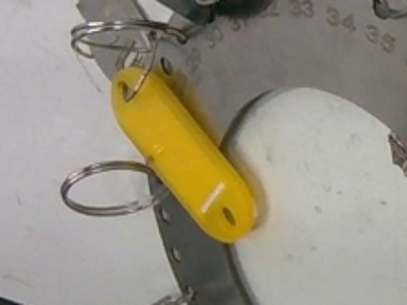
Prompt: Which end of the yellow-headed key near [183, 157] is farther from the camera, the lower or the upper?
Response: the upper end

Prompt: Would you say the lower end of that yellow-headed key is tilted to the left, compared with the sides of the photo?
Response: nope

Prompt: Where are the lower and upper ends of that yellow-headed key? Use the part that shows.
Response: [242, 236] and [119, 71]

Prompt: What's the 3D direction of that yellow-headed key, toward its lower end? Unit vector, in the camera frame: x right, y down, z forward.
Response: [0.53, 0.81, -0.25]

